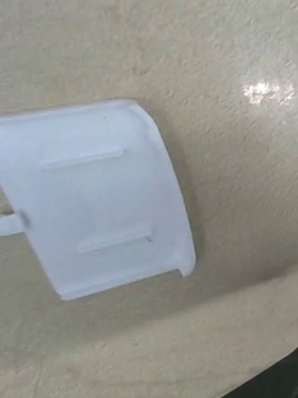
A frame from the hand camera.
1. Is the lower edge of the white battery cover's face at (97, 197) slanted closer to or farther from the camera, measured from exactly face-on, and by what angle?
Farther by 24°.
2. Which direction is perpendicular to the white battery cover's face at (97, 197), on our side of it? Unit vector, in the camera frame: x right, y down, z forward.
[0.06, 0.41, -0.91]
